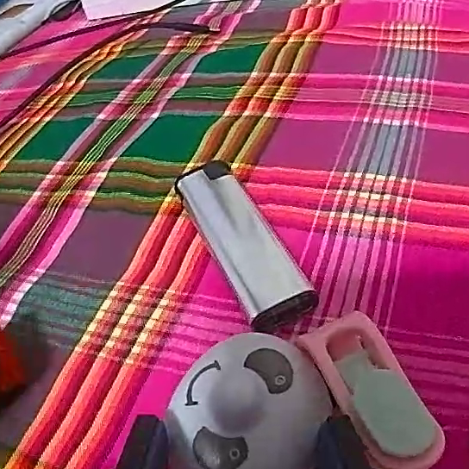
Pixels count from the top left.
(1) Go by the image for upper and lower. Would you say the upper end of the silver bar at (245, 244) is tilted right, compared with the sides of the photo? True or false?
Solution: False.
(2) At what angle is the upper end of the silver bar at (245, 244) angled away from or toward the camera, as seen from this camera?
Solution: 45° away from the camera.
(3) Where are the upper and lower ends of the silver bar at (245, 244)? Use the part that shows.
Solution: (198, 166) and (292, 322)
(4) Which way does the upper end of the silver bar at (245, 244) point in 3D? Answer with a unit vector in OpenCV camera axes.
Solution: [-0.36, -0.61, 0.71]
